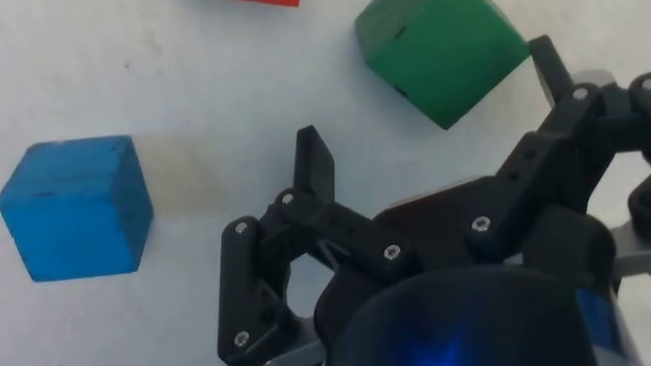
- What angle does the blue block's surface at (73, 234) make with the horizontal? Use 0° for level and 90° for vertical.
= 1°
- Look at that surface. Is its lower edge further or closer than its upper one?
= further
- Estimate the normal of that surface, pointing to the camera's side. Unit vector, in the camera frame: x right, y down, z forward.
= [0.08, 0.55, -0.83]
